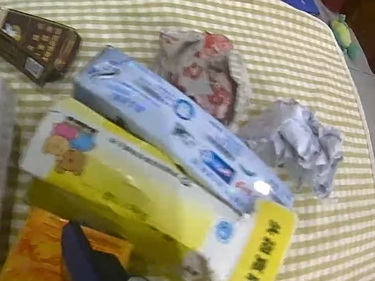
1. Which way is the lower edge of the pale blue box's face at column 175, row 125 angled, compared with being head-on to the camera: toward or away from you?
toward
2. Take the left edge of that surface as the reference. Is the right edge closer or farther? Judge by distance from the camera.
farther
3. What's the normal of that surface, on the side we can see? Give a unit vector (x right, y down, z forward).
(0.37, -0.43, -0.82)
